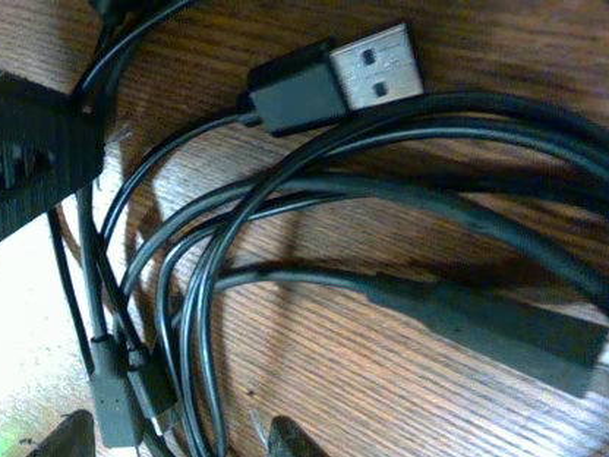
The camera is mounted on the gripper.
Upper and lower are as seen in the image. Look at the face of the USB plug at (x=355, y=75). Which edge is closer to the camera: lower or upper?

Upper

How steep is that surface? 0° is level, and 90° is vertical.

12 degrees

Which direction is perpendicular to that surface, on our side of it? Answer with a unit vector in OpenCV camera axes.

(-0.22, 0.42, -0.88)

